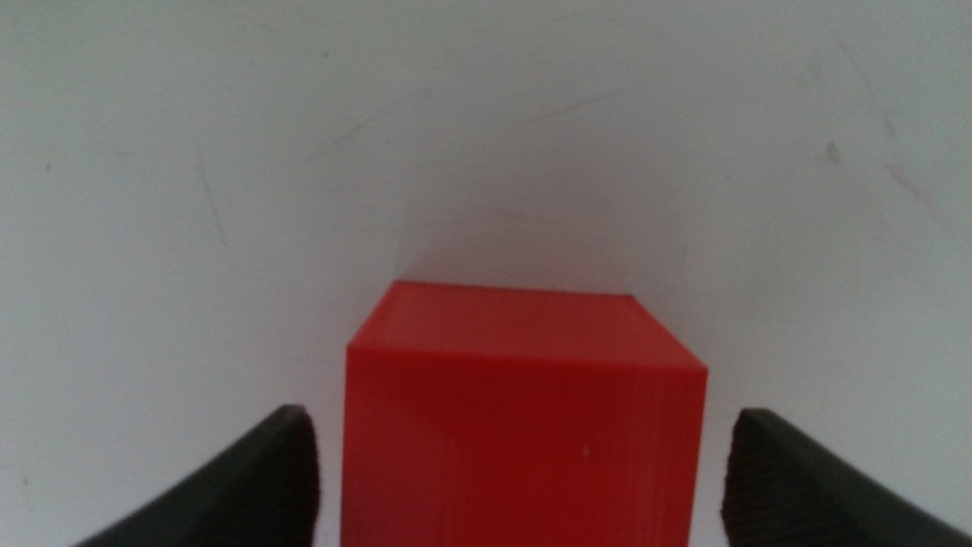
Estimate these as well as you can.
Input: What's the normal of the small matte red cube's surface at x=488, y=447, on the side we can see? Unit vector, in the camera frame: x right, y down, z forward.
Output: (0.04, 0.15, -0.99)
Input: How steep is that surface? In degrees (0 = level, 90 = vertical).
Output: 2 deg
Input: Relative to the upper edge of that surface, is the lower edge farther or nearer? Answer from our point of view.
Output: farther
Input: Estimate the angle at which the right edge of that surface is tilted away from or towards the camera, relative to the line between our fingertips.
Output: away from the camera by 2 deg
